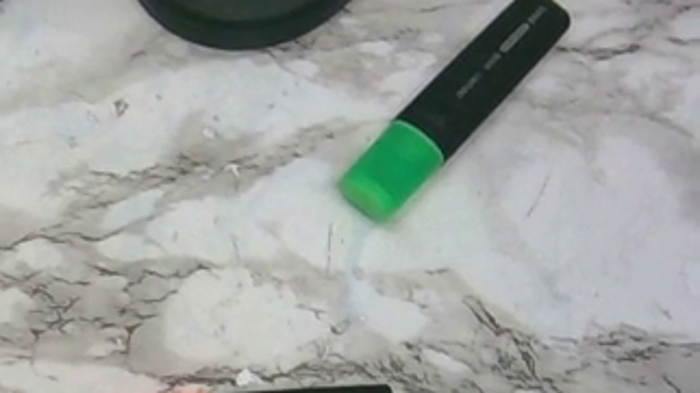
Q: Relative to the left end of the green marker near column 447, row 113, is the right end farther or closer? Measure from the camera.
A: Farther
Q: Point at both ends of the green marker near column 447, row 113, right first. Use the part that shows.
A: column 557, row 3 and column 354, row 206
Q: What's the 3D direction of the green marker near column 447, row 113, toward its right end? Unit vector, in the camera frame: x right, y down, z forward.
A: (0.64, -0.64, 0.42)
